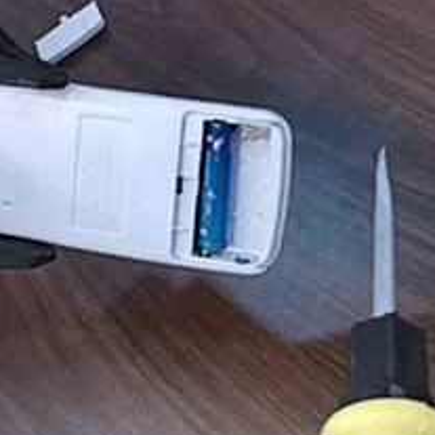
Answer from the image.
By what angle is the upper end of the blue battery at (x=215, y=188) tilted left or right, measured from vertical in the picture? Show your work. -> Ends: upper (x=221, y=121); lower (x=211, y=256)
Result: right by 4 deg
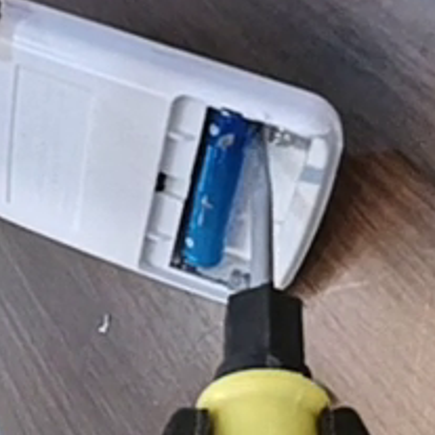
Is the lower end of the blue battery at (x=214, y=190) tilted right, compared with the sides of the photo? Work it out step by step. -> Ends: lower (x=197, y=268); upper (x=232, y=113)
Result: no
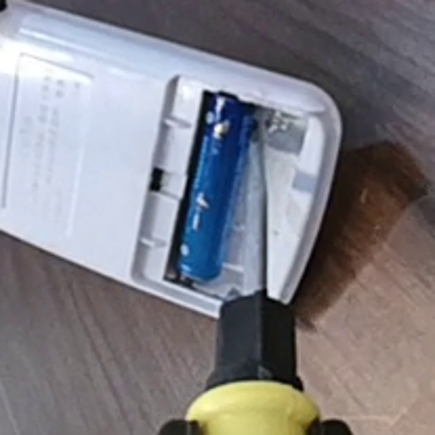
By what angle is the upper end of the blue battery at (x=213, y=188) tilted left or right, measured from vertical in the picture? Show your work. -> Ends: upper (x=231, y=95); lower (x=196, y=280)
Result: right by 11 deg
